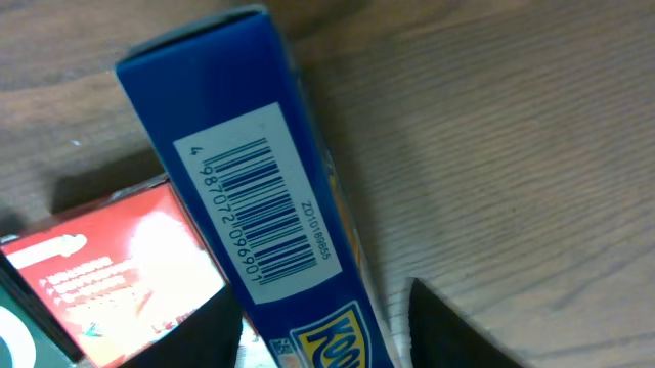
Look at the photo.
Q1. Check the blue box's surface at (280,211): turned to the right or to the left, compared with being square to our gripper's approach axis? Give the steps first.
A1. Normal (right, down, forward): (0.14, 0.28, -0.95)
Fingers: (0.00, -0.42, 0.91)
Result: right

